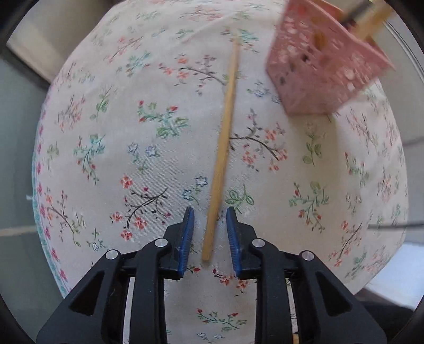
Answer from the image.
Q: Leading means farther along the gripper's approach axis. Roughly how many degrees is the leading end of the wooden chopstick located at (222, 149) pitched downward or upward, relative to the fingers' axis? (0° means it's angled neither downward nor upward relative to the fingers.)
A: 67 degrees upward.
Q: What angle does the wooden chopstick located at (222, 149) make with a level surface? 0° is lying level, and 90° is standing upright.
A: 1 degree.
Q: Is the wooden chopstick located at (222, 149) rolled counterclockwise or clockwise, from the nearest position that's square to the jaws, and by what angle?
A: 9 degrees clockwise.
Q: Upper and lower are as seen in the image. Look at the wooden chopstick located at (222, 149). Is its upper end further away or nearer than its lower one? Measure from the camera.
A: Further away.
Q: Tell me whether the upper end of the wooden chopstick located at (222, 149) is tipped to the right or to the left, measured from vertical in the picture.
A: To the right.
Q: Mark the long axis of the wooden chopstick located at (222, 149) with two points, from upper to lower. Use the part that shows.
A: (237, 38) and (205, 260)
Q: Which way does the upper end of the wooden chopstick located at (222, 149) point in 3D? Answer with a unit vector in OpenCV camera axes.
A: x=0.15, y=-0.98, z=0.14
